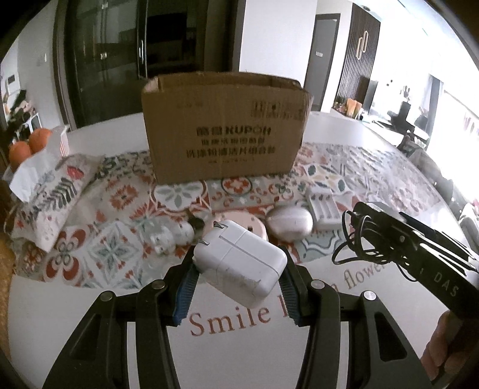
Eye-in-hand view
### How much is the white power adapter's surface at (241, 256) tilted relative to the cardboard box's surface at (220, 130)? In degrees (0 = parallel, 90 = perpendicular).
89 deg

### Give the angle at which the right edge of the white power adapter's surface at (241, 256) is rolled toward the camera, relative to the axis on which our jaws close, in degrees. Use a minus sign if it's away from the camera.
-3

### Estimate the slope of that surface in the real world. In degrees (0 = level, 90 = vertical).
1 deg

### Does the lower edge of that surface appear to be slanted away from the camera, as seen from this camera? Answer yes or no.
no

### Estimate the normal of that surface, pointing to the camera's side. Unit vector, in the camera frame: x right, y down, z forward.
(0.08, -0.70, -0.71)

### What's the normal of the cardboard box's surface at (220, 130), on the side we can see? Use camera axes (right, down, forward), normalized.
(0.23, 0.71, -0.66)

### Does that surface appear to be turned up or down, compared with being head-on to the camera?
down

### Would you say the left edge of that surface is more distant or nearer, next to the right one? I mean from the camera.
nearer

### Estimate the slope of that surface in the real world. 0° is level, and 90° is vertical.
88 deg

